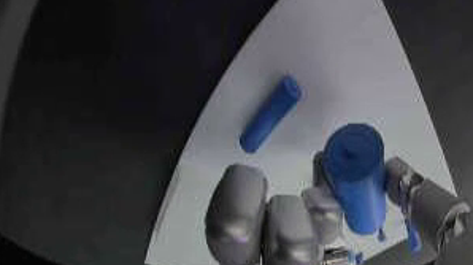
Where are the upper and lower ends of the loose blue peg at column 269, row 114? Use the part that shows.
column 296, row 82 and column 243, row 149

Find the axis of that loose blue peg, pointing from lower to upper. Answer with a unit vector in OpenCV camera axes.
(0.50, -0.59, -0.64)

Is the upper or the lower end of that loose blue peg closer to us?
Upper.

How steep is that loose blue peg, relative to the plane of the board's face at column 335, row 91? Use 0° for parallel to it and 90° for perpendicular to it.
1 degree.

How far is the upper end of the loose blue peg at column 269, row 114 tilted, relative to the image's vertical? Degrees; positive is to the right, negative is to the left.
39

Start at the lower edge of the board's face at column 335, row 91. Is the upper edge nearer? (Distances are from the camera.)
Yes.

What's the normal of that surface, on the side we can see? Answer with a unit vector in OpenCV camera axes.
(-0.11, 0.70, -0.71)

